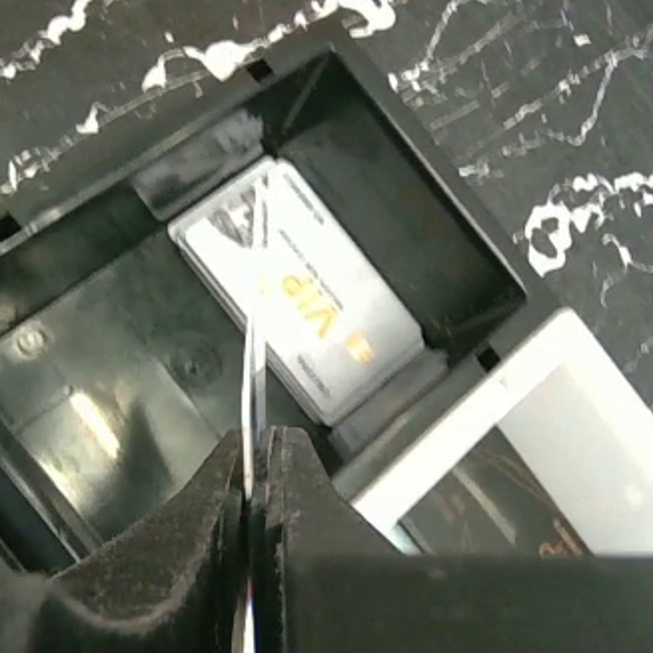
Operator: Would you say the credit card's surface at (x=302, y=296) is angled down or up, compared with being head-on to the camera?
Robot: up
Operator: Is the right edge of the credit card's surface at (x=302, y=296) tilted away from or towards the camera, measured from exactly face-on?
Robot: away
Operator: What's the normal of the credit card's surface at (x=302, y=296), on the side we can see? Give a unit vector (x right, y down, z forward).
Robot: x=0.30, y=-0.19, z=-0.93
